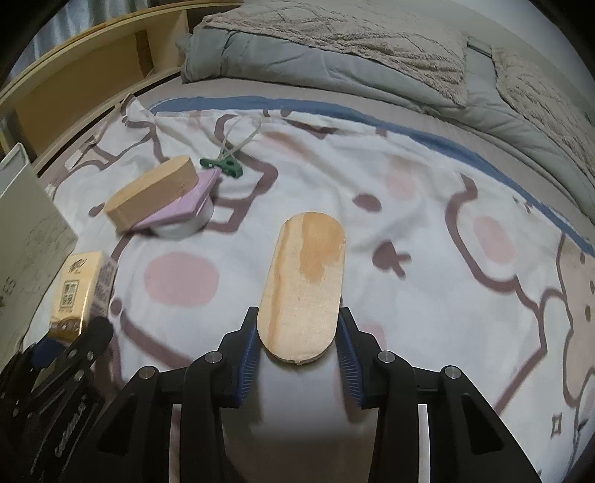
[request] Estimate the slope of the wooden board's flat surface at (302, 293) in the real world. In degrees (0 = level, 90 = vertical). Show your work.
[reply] Normal (right, down, forward): (-0.03, -0.54, -0.84)
Up: (0.00, -0.63, -0.78)
Result: 6 deg.
